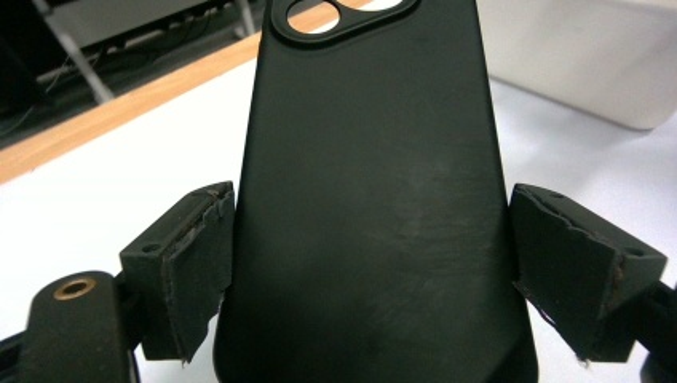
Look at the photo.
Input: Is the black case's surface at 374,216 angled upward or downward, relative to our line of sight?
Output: upward
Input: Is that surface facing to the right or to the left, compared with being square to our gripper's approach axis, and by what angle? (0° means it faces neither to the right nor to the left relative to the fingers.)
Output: to the left by 7 degrees
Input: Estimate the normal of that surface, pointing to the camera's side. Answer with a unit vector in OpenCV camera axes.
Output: [-0.10, -0.33, -0.94]
